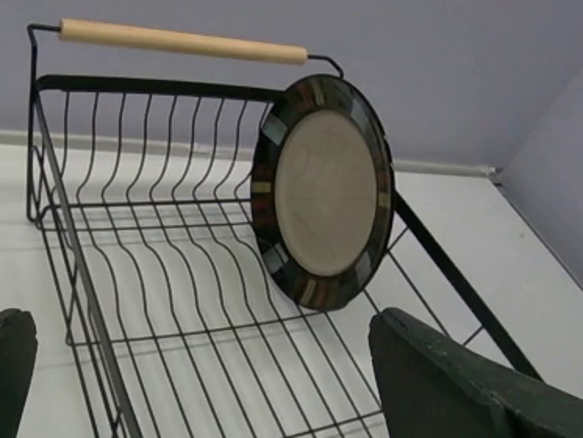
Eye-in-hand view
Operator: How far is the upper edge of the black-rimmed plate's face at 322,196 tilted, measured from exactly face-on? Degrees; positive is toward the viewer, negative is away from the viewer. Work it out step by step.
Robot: Normal (right, down, forward): x=-0.82, y=0.04, z=-0.57
Result: 1
